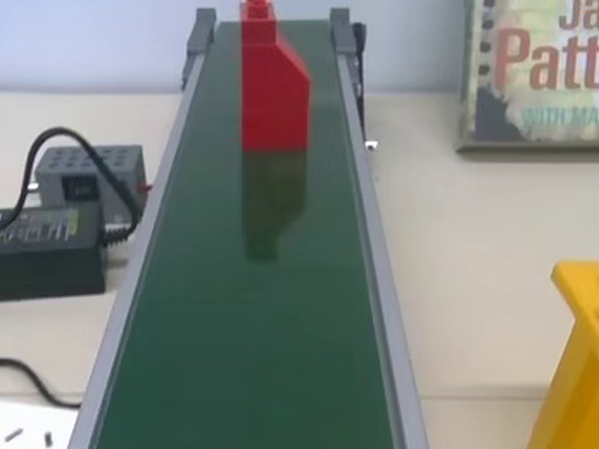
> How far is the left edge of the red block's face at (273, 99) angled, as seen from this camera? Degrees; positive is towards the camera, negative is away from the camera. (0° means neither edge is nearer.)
0
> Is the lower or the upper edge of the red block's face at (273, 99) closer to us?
the upper edge
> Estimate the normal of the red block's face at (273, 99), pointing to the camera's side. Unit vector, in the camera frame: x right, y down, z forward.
x=0.03, y=0.44, z=-0.90
